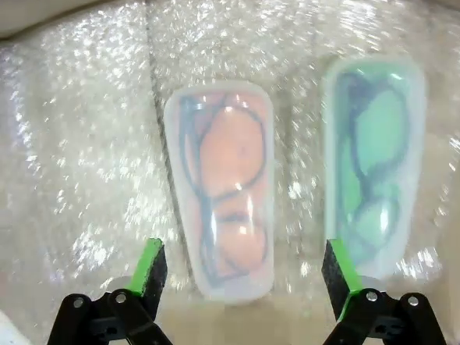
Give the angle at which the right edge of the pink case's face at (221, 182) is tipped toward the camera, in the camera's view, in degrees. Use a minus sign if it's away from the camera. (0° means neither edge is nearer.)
6
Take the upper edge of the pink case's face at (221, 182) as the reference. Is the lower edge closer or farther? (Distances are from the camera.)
farther
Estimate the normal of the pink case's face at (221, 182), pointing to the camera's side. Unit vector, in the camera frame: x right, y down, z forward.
[-0.07, 0.38, -0.92]
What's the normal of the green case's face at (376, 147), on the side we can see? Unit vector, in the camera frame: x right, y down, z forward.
[-0.05, 0.36, -0.93]
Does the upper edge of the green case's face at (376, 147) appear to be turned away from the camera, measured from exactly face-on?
no
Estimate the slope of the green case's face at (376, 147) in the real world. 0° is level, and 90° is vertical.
3 degrees
